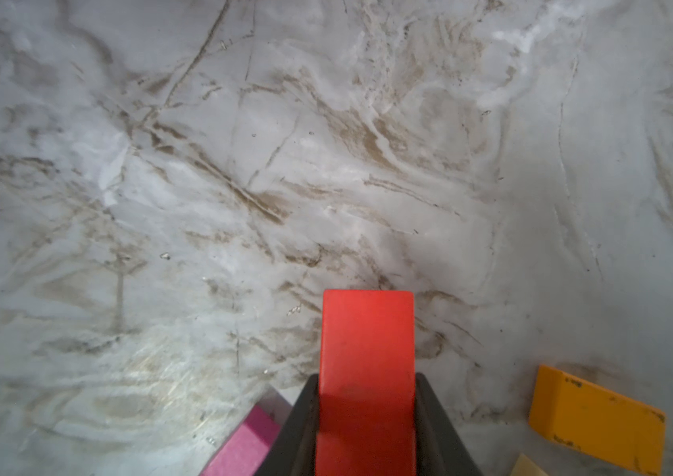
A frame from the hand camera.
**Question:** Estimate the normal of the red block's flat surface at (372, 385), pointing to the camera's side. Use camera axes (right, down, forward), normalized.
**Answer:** (-0.11, -0.16, -0.98)

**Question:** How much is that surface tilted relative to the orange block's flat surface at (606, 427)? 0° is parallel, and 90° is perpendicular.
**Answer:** 8°

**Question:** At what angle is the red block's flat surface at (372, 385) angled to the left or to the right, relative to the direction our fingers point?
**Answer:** 1° left

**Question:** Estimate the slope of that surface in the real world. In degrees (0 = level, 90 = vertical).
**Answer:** 7°

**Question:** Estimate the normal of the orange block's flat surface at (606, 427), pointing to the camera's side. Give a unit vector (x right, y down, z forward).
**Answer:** (0.01, -0.12, -0.99)

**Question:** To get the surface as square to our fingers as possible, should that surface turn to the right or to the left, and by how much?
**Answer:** turn it 8° left

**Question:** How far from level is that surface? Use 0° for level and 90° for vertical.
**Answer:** 2°

